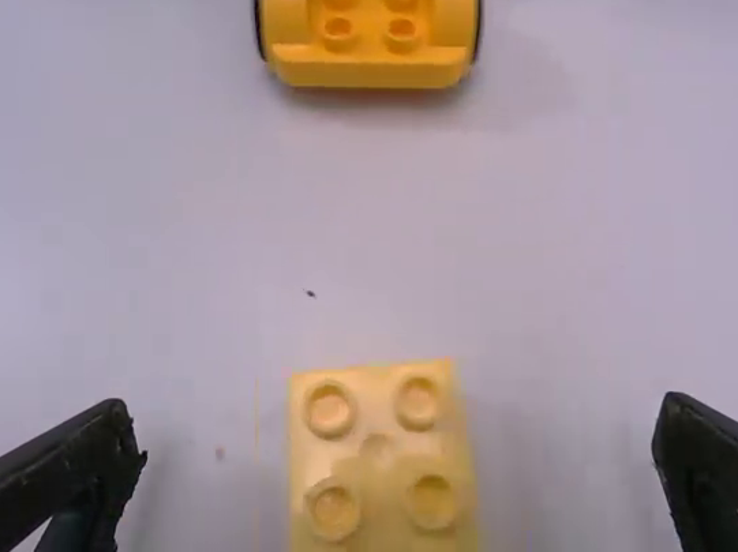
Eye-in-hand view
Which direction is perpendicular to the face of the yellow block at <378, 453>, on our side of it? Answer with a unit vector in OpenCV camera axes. x=0.03, y=-0.42, z=-0.91
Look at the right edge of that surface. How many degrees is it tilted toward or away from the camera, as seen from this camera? 3 deg away
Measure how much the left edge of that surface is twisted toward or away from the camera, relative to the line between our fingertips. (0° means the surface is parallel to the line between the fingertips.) 5 deg toward
